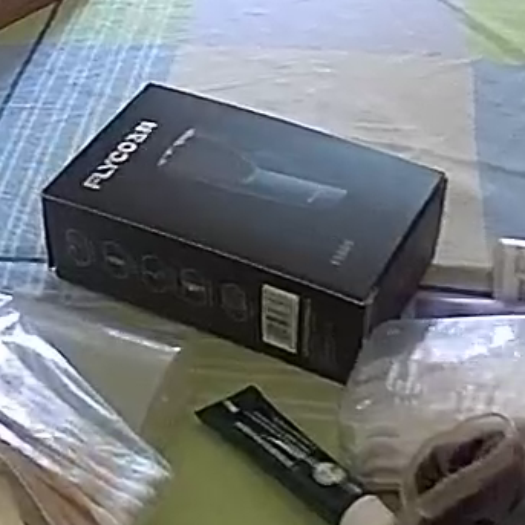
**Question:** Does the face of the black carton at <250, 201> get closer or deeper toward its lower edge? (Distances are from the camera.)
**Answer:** closer

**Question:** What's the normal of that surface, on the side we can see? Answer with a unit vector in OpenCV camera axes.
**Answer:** (0.00, -0.72, -0.69)

